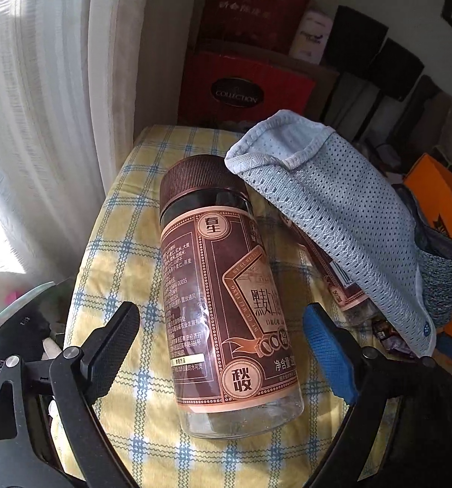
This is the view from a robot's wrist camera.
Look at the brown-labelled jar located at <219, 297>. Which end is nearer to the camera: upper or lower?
The lower end.
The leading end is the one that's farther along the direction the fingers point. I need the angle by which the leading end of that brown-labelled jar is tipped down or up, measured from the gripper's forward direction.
44° up.
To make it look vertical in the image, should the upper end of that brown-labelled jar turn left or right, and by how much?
Turn it 8° right.
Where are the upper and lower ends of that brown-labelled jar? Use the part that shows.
<201, 154> and <240, 436>
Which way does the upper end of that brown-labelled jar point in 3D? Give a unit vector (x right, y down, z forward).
[-0.14, -0.86, 0.50]
